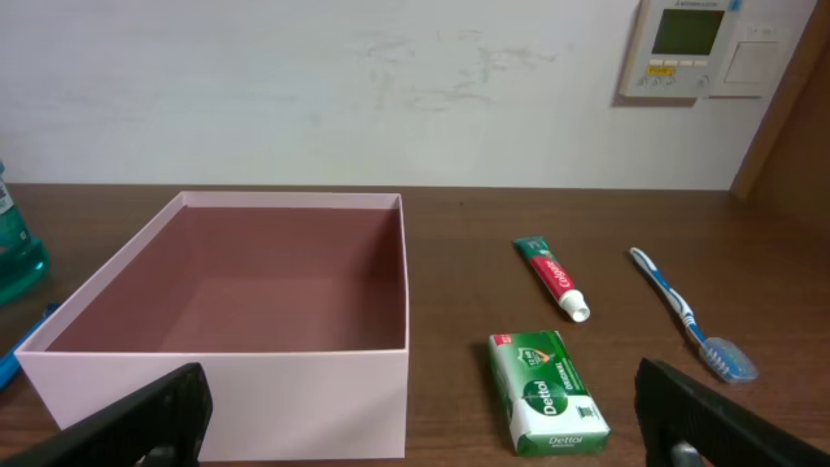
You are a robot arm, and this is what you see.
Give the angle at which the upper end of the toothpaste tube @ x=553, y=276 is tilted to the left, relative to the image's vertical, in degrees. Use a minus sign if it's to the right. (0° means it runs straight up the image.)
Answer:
34
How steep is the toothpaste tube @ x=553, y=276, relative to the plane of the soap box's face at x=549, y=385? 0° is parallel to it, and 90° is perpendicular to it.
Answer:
2°
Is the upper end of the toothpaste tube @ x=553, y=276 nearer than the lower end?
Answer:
no
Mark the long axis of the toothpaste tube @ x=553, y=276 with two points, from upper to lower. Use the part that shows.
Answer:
x=525, y=234 and x=583, y=320
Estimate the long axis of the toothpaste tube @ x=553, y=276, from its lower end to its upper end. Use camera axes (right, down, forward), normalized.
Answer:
[-0.08, -0.46, 0.89]
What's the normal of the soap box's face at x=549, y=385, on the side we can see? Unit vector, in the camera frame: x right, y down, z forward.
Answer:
[0.03, -0.87, -0.49]
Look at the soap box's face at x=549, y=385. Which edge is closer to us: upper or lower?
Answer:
lower
